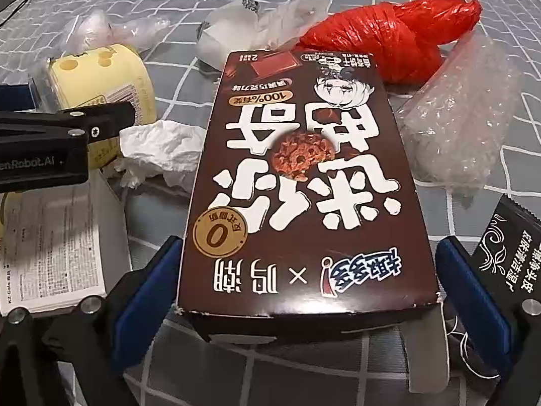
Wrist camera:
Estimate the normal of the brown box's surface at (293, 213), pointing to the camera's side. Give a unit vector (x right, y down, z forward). [-0.08, -0.50, -0.86]
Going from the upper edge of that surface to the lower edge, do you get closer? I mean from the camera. yes
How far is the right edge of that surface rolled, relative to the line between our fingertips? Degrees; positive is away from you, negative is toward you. 2
